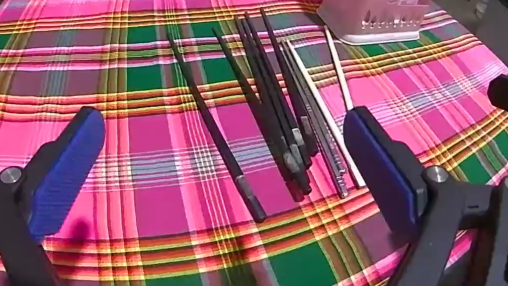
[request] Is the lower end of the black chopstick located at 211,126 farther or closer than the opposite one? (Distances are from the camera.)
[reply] Closer.
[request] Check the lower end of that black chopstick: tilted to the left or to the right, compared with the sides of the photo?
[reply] Right.
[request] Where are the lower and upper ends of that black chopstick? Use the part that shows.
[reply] 262,221 and 165,27
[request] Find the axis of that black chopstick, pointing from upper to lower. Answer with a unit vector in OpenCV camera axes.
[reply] (0.45, 0.76, -0.47)
